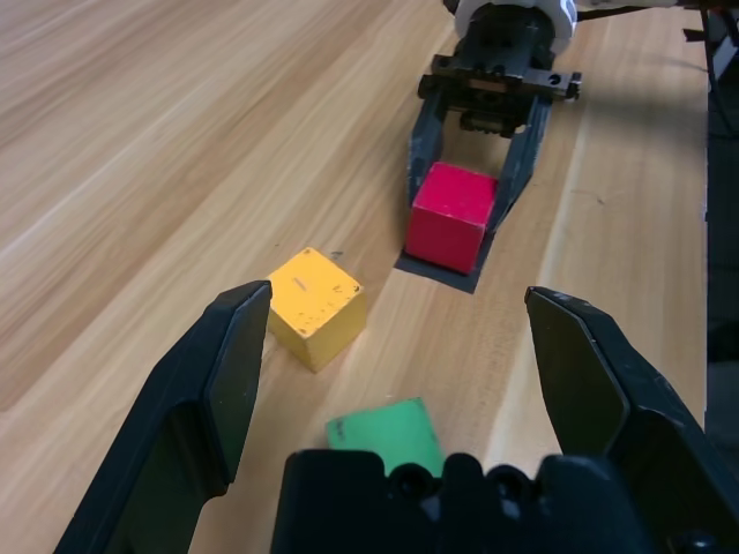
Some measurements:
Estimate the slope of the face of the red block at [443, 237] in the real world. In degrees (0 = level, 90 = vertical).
86°
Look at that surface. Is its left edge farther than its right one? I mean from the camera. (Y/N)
Y
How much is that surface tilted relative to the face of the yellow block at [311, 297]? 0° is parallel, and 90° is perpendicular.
86°
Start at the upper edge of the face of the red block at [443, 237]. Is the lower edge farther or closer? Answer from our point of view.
farther
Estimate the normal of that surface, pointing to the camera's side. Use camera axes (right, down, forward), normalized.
(-0.42, 0.68, -0.60)
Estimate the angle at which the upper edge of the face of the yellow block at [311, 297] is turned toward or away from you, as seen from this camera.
35° away
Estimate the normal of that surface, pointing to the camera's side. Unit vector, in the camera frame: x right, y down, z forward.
(0.00, -0.60, -0.80)
